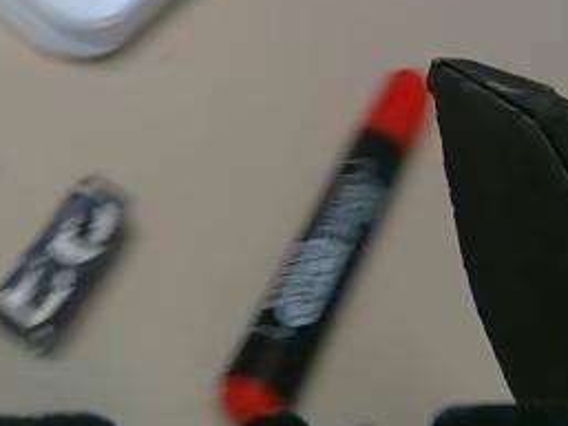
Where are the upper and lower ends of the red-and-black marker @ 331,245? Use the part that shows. 417,72 and 242,424
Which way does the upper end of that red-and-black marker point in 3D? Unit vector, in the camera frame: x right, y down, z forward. x=0.42, y=-0.75, z=0.51
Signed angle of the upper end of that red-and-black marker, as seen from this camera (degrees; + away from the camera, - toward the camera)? 32
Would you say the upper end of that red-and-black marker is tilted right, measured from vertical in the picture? yes
